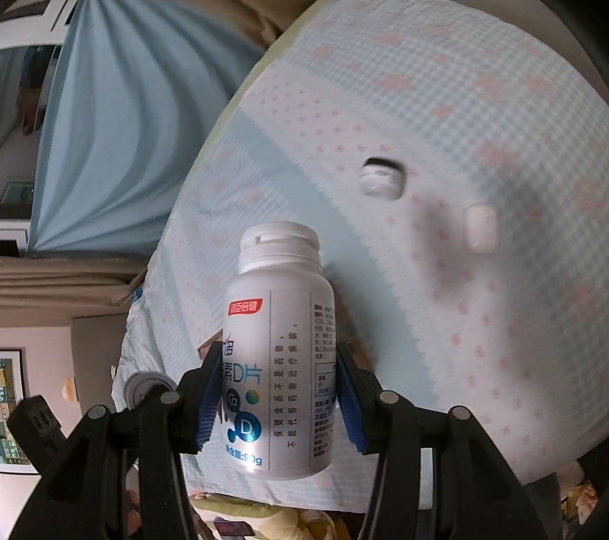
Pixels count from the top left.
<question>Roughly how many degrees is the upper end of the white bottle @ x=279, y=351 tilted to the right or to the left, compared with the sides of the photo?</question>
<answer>0°</answer>
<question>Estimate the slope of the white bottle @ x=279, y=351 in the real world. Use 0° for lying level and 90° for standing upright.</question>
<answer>12°</answer>
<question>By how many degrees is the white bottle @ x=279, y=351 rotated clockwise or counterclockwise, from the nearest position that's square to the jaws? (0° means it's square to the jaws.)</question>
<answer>0°</answer>
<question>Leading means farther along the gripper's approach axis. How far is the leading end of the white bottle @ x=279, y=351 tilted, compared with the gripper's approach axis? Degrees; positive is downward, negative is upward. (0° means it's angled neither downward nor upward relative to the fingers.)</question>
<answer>-57</answer>
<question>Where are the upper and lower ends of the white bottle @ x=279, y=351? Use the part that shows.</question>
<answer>x=279, y=222 and x=279, y=479</answer>
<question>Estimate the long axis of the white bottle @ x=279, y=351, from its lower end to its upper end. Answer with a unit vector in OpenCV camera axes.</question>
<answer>x=-0.03, y=-0.94, z=0.34</answer>
